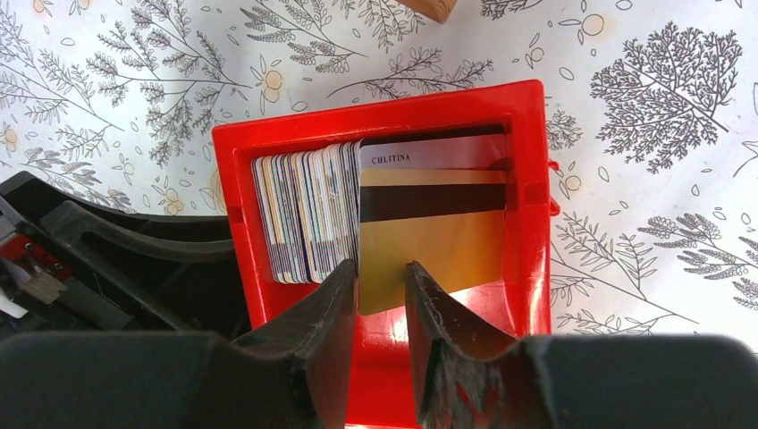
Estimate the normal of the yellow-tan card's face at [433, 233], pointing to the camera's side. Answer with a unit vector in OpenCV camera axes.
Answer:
(0.24, 0.21, -0.95)
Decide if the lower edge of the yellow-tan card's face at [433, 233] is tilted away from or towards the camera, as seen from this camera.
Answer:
away from the camera
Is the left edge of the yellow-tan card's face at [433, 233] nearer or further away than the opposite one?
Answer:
nearer
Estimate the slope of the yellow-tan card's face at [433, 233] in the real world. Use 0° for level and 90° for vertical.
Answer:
29 deg
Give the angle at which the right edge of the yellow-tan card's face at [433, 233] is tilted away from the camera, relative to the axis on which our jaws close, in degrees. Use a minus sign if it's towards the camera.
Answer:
15
